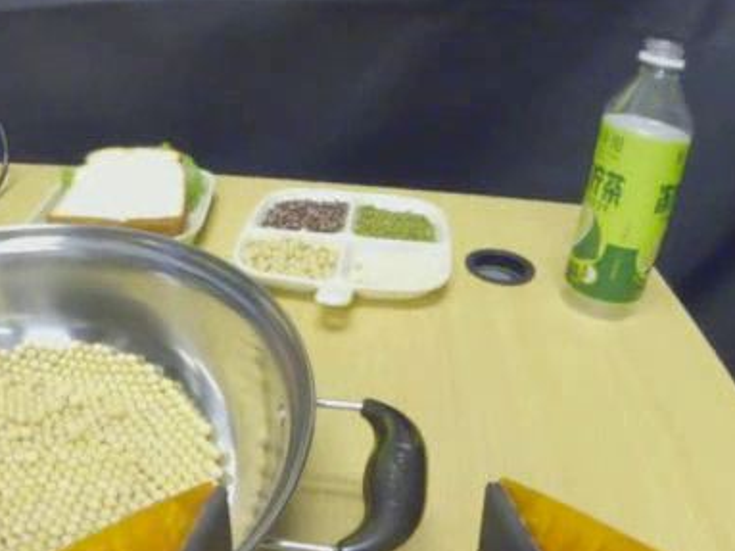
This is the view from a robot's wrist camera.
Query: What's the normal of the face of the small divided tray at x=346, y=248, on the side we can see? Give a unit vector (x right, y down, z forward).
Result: [0.05, -0.83, -0.56]
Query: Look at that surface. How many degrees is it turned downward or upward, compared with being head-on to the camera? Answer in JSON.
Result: {"direction": "up", "degrees": 59}
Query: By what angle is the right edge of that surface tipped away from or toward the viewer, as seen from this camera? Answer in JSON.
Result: {"direction": "away", "degrees": 4}
